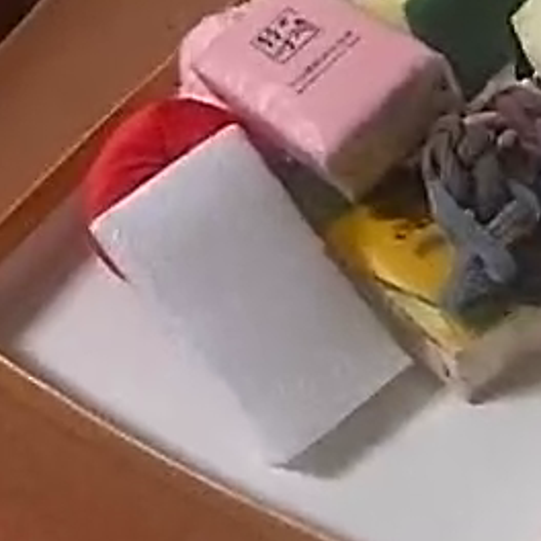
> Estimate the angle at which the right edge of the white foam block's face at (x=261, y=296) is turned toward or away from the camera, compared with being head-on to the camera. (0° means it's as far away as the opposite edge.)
Away from the camera by 17°
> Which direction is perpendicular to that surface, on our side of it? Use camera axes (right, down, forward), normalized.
[0.29, -0.16, -0.94]
